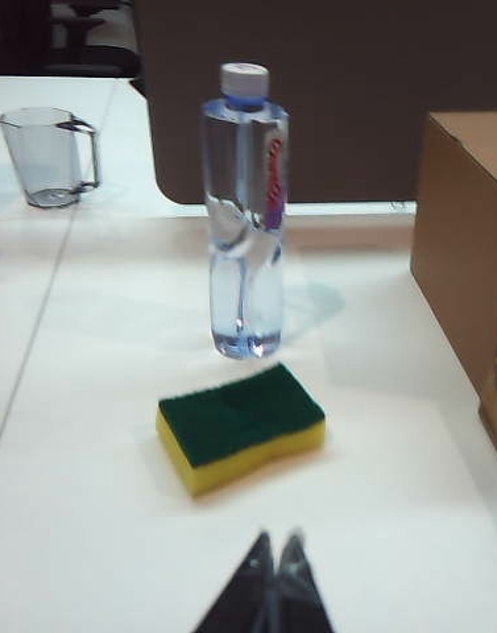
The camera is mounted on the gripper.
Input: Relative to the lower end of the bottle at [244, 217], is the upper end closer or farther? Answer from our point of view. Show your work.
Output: Ends: upper [235, 63]; lower [252, 357]
Axis, lower to upper (right, down, forward): x=-0.05, y=-0.83, z=-0.55
Result: Closer
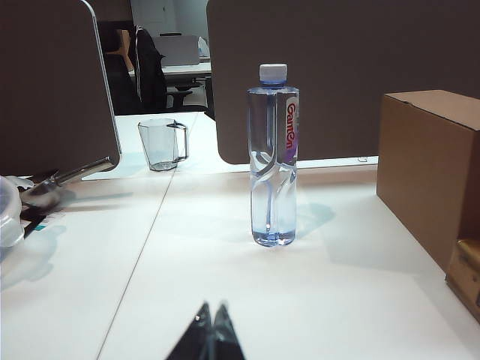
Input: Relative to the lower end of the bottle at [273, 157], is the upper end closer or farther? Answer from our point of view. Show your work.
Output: Ends: upper [272, 64]; lower [274, 246]
Axis, lower to upper (right, down, forward): x=-0.05, y=-0.91, z=-0.40
Result: Closer
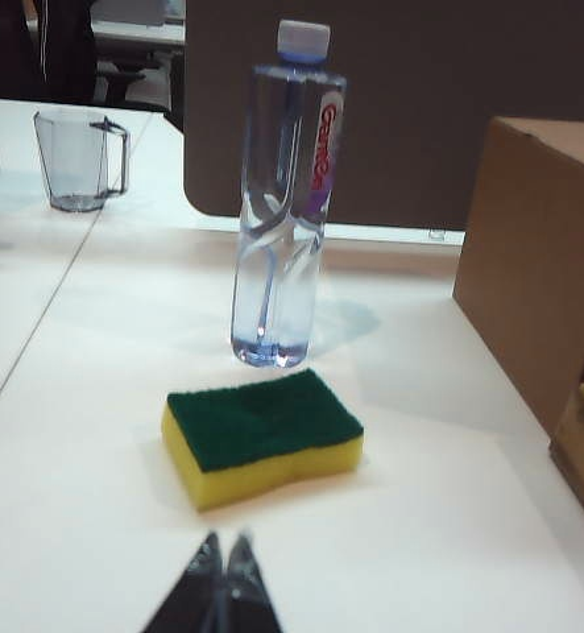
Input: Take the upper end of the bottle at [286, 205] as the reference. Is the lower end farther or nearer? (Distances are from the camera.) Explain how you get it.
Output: Ends: lower [265, 367]; upper [309, 23]
Axis, upper to lower (right, down, forward): x=-0.13, y=0.87, z=0.48
Result: Farther
